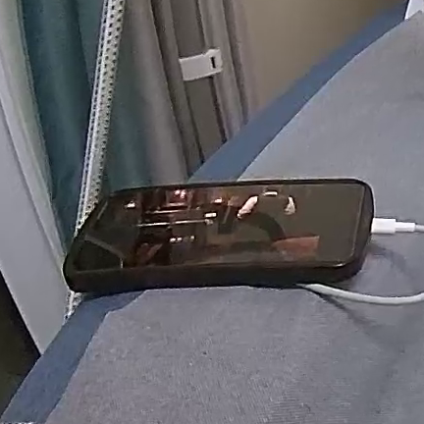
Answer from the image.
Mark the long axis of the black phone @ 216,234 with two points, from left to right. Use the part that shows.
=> 63,247 and 372,229
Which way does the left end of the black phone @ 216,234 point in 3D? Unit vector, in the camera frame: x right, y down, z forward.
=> (-0.97, 0.02, 0.25)
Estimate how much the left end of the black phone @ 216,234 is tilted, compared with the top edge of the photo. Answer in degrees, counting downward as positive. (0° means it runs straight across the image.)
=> 3
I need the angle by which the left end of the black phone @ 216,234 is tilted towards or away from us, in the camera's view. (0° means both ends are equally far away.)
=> 15° away
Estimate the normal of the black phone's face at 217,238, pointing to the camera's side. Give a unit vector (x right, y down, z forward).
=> (-0.16, -0.83, -0.54)
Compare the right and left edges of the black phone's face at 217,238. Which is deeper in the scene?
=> Left
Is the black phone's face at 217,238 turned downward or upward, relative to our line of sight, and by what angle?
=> 55° up
